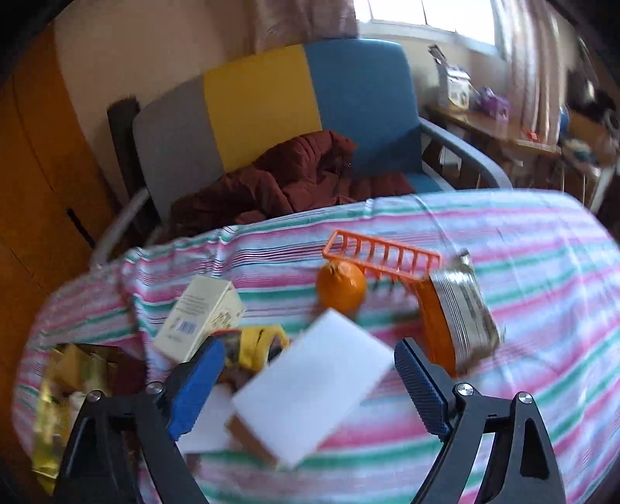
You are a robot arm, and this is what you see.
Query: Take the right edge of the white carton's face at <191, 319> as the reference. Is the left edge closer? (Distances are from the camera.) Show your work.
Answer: Normal (right, down, forward): [-0.12, -0.73, -0.67]
Result: no
